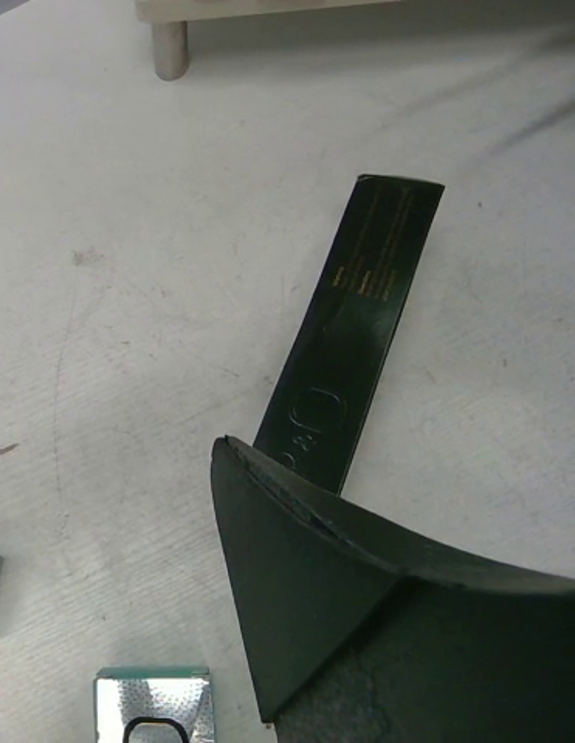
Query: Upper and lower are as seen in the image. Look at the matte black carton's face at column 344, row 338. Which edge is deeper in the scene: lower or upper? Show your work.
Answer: Normal (right, down, forward): x=0.10, y=-0.37, z=-0.92
Result: Upper.
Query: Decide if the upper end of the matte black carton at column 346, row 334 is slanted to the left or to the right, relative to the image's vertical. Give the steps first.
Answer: Ends: upper column 398, row 176; lower column 296, row 480
Result: Right.
